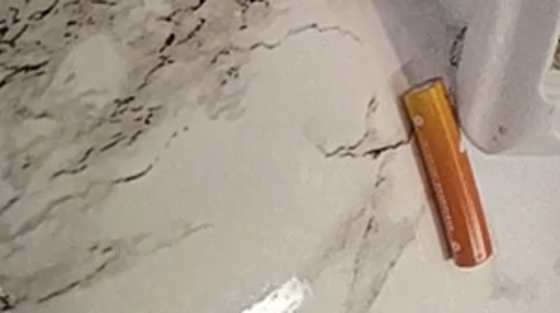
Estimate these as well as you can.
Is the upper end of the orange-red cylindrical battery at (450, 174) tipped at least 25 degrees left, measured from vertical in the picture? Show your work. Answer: Ends: upper (422, 84); lower (472, 266)
Result: No.
